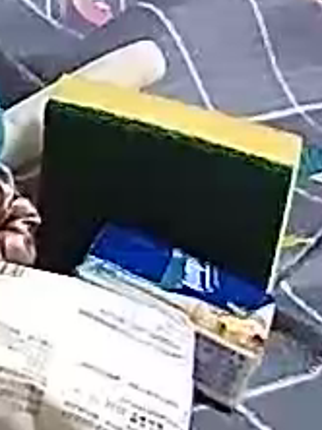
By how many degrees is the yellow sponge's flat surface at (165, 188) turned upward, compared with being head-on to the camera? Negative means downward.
-15

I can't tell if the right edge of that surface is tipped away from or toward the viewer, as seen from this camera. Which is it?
toward the viewer

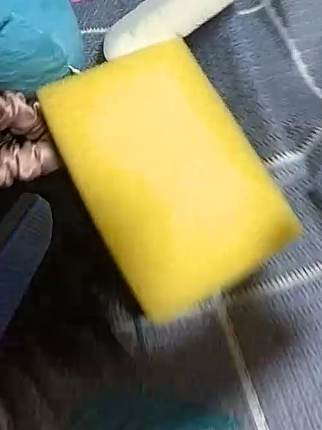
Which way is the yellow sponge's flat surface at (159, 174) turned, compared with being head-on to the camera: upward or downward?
upward

